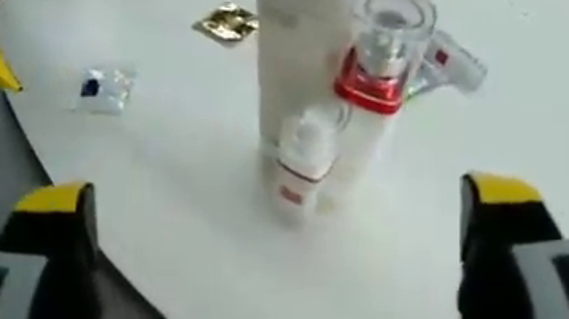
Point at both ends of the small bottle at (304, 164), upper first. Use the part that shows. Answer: (317, 105) and (289, 221)
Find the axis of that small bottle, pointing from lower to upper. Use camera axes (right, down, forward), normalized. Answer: x=0.09, y=-0.60, z=-0.80
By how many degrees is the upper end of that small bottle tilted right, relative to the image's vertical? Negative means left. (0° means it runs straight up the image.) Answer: 13
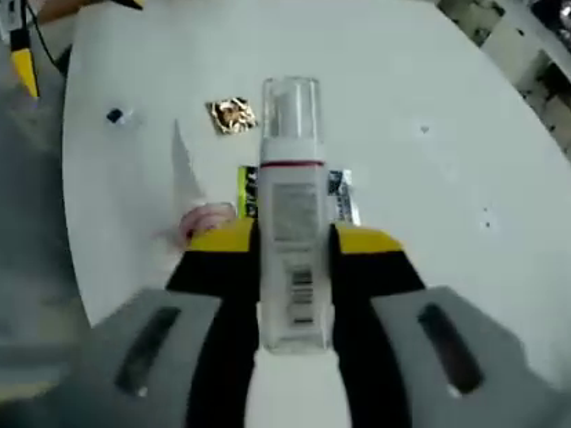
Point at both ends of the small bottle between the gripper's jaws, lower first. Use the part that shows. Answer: (298, 352) and (290, 78)
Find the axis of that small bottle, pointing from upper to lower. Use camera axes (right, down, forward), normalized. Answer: x=0.02, y=1.00, z=-0.06
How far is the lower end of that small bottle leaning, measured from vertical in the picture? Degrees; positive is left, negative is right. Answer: -2
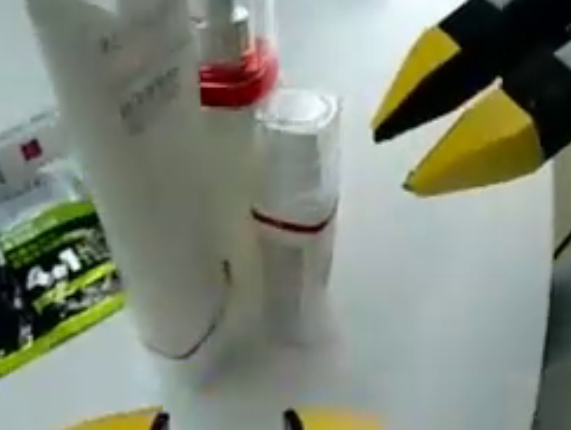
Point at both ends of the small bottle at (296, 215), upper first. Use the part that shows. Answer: (297, 88) and (292, 343)
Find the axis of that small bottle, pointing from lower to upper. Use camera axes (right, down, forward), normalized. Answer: x=0.00, y=-0.79, z=-0.61
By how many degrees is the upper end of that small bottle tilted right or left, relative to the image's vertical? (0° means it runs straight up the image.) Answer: 1 degree right
